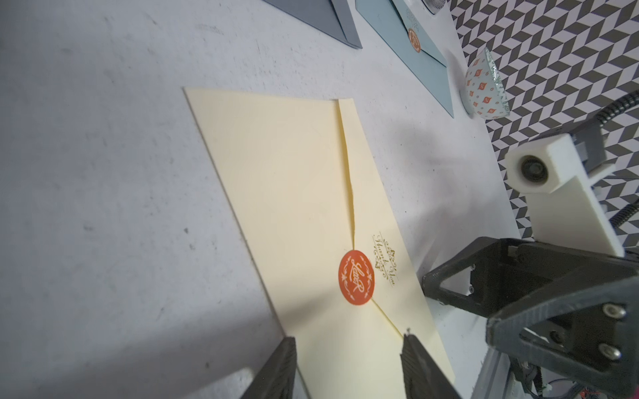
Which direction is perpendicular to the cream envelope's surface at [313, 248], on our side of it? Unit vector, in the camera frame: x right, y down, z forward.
x=0.60, y=-0.28, z=-0.75
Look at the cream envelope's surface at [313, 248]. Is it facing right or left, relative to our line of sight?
Right.
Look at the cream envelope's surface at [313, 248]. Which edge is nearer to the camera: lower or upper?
The lower edge.
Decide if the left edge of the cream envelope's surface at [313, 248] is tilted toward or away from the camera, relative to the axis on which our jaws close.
Toward the camera.
